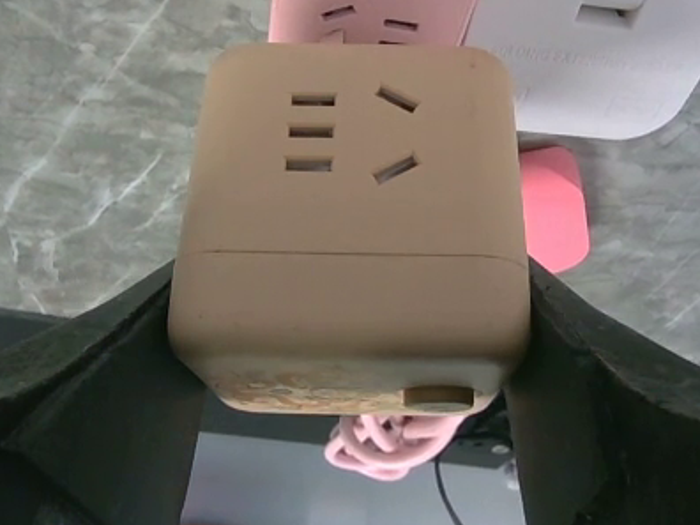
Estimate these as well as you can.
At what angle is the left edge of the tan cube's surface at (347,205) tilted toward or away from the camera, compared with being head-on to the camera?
3 deg away from the camera
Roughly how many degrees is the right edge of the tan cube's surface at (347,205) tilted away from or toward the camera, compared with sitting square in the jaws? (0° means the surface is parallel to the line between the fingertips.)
0 deg
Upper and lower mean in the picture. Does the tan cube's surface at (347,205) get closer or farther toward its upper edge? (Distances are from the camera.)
farther
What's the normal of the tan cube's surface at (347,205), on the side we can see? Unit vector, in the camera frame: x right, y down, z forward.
(-0.05, -0.34, -0.94)
